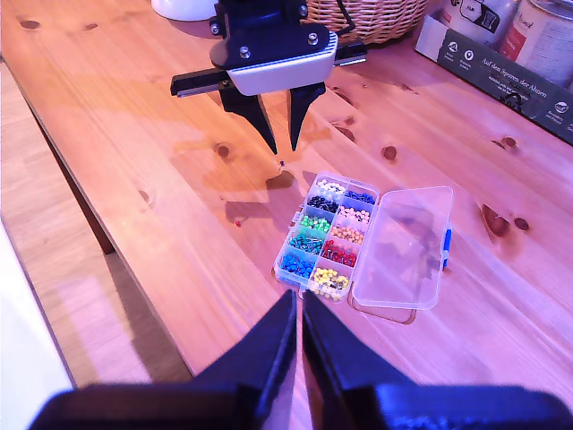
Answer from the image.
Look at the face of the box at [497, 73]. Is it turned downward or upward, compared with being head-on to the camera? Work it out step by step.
Normal (right, down, forward): (-0.80, 0.43, -0.42)
Result: Downward
